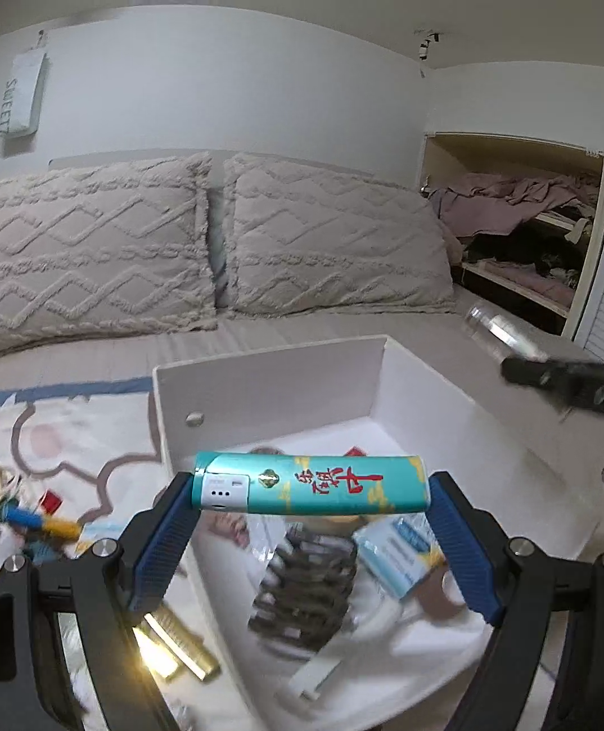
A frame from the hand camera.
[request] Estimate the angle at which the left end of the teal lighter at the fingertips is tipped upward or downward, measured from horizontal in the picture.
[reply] 0°.
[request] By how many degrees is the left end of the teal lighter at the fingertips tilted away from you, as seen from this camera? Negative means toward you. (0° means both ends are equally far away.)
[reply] -2
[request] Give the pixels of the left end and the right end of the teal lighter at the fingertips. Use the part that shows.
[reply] [192, 481] and [429, 483]
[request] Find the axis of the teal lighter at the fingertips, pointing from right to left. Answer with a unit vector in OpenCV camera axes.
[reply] x=-1.00, y=-0.02, z=0.00
